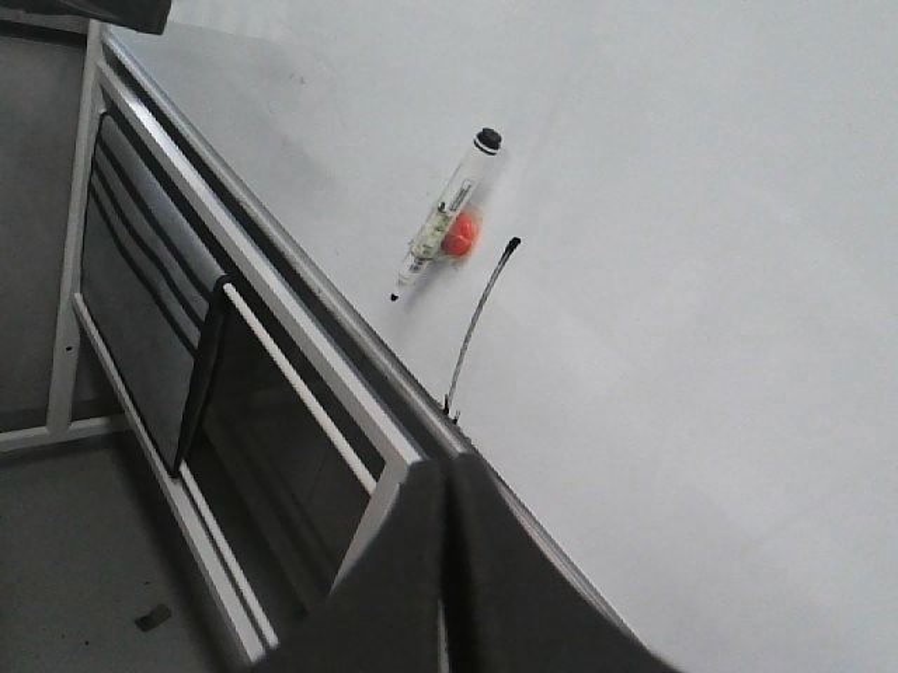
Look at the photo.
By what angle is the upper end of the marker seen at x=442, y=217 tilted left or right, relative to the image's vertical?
31 degrees right
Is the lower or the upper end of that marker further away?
the lower end
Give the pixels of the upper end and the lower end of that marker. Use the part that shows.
x=494, y=130 and x=392, y=301
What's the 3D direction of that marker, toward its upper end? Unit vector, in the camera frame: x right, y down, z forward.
(0.45, -0.64, -0.62)
